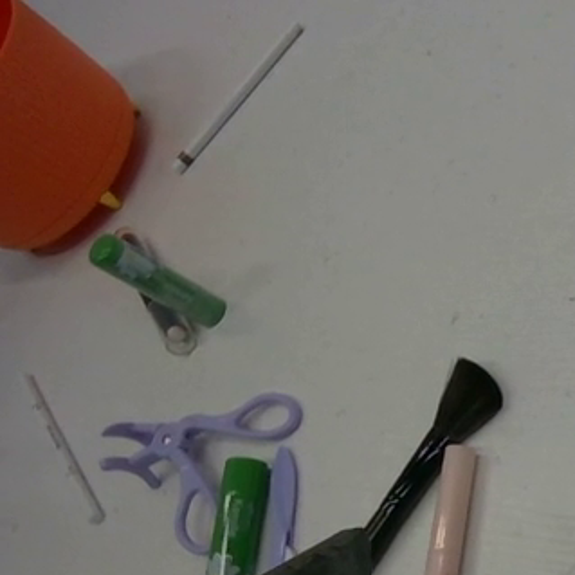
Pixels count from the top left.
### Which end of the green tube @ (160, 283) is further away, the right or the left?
Right

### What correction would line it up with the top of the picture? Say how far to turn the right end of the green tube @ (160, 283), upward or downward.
Turn it 30 degrees up

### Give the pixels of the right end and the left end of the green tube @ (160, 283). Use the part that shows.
(222, 319) and (93, 243)

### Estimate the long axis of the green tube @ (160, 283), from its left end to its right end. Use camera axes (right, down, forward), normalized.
(0.66, 0.48, 0.58)

